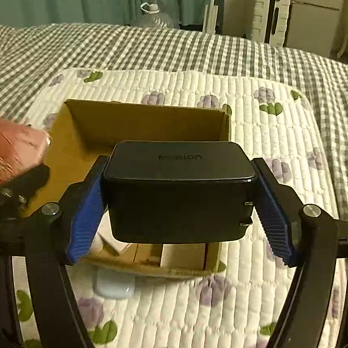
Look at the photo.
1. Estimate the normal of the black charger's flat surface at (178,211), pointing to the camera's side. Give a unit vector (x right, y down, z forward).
(-0.04, 0.61, -0.79)
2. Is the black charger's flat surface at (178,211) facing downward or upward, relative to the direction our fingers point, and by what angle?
down by 4°
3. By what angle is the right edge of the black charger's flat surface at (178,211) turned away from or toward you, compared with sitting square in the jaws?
toward by 1°
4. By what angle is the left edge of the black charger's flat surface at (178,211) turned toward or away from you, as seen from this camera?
away by 2°
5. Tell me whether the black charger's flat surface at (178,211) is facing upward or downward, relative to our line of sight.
down
